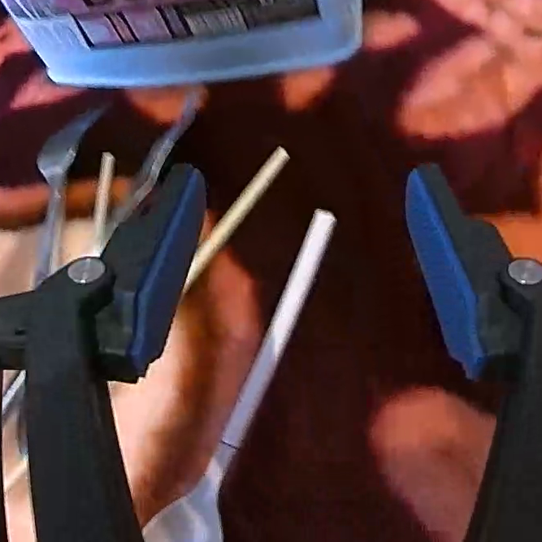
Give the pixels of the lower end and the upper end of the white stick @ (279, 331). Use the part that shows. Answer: (227, 447) and (327, 212)
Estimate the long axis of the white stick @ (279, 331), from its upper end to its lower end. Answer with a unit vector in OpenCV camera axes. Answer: [-0.38, 0.90, -0.23]
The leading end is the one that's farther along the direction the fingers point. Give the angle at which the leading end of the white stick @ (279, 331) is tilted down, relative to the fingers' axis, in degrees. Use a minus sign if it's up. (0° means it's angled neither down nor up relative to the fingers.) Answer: -34
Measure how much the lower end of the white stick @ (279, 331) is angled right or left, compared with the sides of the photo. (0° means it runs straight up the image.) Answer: Left by 23°.
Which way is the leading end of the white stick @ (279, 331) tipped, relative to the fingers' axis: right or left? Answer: Right.
